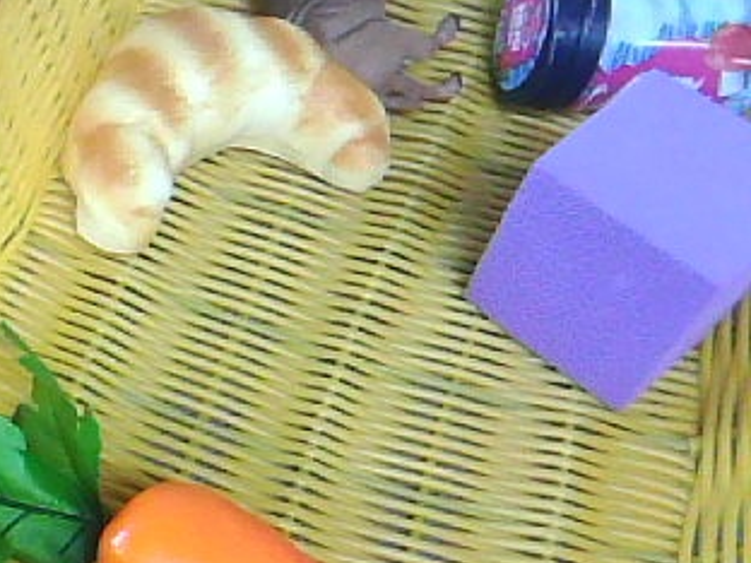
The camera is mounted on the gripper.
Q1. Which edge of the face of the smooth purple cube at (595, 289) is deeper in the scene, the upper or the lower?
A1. the lower edge

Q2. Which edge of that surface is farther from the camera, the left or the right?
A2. the left edge

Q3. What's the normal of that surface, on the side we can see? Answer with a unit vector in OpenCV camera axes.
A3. (-0.58, 0.48, -0.66)

